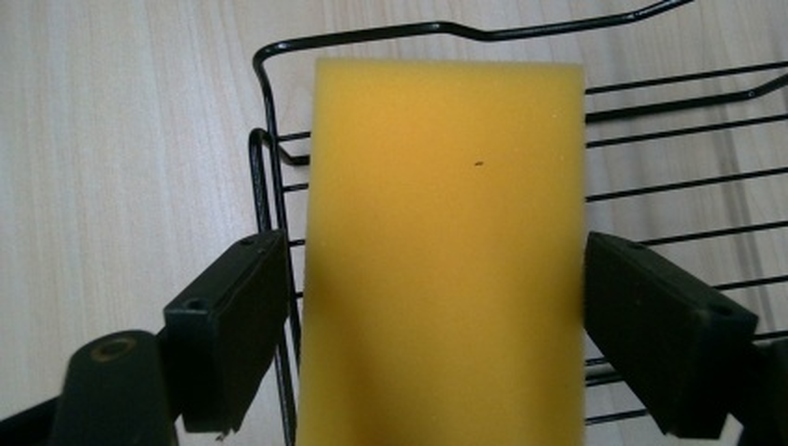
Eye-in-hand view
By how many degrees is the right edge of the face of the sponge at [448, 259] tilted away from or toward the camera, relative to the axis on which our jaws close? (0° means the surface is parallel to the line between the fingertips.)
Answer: 0 degrees.
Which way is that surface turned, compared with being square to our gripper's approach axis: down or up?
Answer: Up.
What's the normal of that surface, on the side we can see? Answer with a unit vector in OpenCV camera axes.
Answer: [0.00, -0.08, -1.00]
